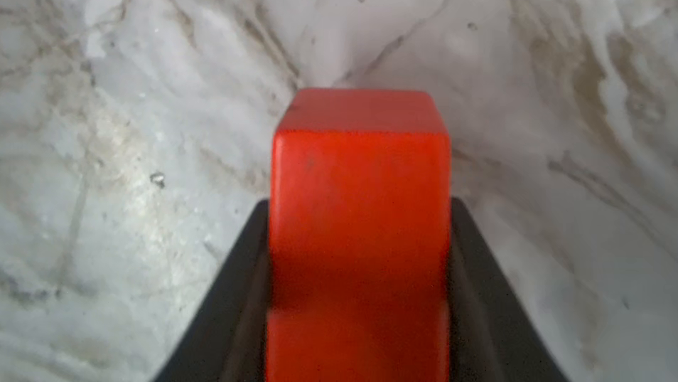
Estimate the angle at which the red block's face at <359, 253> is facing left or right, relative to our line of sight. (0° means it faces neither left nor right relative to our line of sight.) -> 0 deg
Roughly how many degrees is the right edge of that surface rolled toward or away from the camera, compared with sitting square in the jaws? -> 1 deg toward
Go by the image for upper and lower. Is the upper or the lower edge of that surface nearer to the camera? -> upper
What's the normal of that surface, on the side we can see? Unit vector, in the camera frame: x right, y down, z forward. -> (-0.04, 0.37, -0.93)
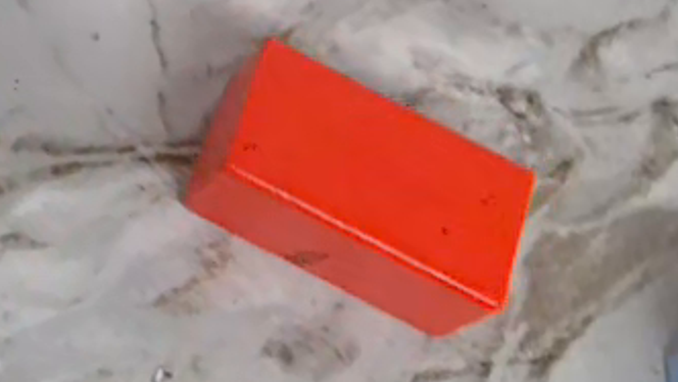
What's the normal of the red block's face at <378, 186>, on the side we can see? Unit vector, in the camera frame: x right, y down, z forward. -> (0.35, -0.27, -0.90)
